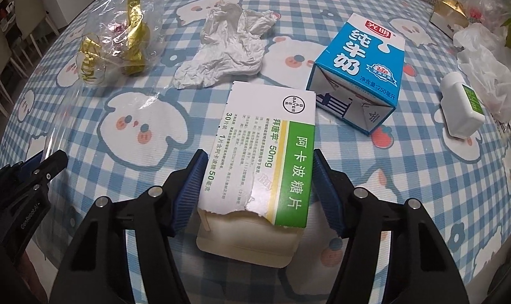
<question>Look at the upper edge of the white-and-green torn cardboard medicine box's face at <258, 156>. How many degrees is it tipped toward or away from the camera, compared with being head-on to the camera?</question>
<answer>Away by 22°.</answer>
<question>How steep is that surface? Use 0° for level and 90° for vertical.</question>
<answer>2°.</answer>
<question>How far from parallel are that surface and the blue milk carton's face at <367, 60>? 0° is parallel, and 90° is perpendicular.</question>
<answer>1°.</answer>
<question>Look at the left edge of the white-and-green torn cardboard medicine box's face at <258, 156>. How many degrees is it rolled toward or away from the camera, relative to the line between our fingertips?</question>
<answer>Away by 1°.</answer>
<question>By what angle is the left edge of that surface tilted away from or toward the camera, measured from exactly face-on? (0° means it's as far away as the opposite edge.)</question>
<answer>Away by 1°.</answer>
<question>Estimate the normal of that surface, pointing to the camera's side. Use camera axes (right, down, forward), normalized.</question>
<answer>[-0.04, -0.40, -0.92]</answer>
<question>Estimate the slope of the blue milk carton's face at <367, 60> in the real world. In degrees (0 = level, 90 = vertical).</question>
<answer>2°.</answer>
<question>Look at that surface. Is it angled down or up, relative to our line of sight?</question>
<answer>Up.</answer>
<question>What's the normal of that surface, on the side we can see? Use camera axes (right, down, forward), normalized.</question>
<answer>[-0.02, -0.40, -0.92]</answer>
